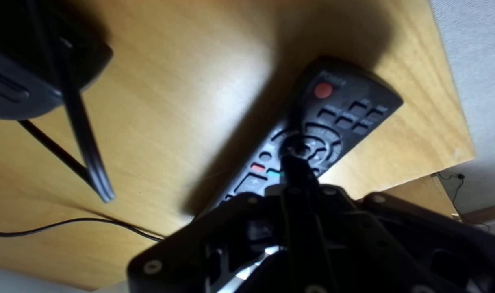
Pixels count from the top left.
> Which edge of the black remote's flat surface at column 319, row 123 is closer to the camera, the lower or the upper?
The upper edge
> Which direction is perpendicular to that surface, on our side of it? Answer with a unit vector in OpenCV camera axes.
x=0.01, y=0.71, z=-0.71
